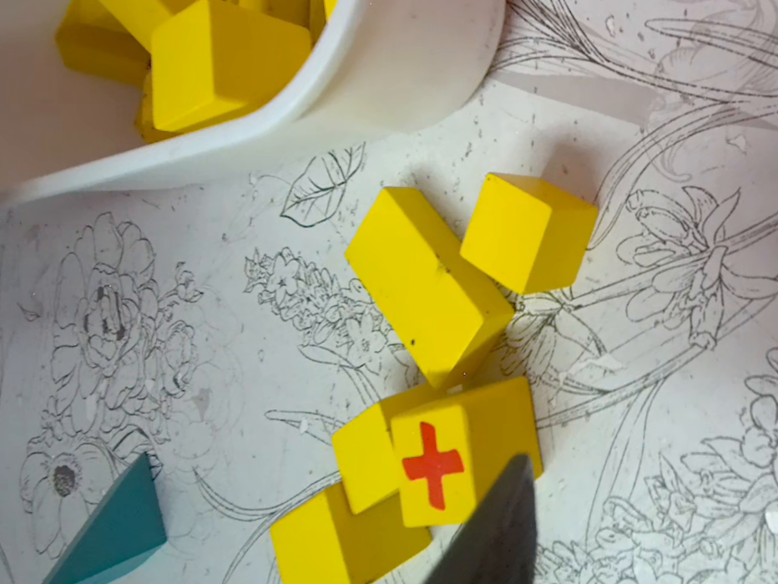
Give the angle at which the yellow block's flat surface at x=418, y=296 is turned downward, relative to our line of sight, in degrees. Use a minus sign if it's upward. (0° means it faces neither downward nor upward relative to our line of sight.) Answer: 7
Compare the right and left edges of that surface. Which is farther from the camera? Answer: The left edge
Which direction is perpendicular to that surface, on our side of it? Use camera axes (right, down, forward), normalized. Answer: [-0.76, 0.07, -0.64]
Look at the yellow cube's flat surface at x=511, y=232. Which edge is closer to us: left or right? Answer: The right edge
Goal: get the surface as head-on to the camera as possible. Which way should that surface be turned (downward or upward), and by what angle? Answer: Turn it upward by 2°
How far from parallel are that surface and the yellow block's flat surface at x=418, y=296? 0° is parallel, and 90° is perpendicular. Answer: 1°
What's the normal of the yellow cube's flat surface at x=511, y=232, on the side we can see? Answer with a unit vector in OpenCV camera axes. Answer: [-0.77, 0.09, -0.64]
